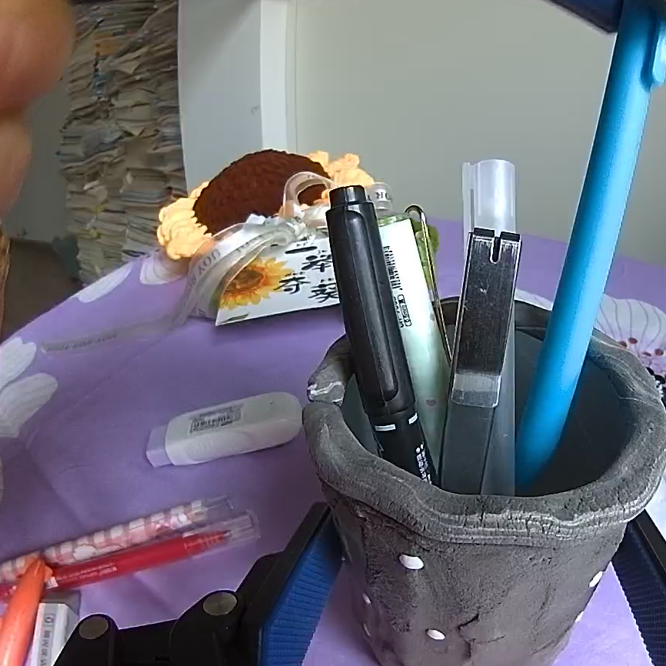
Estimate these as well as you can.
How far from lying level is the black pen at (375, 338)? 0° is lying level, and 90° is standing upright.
68°
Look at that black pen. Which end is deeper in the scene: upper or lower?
lower
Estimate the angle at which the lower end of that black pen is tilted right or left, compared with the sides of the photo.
right by 13°
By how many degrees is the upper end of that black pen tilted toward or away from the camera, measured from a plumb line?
away by 20°
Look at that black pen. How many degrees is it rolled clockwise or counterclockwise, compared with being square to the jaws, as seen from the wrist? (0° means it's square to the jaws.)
counterclockwise by 10°
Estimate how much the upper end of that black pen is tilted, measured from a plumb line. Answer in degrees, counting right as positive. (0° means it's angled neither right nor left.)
-10
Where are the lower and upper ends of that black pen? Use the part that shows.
(413, 489) and (343, 187)
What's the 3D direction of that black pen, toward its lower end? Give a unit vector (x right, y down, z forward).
[0.24, 0.95, 0.17]
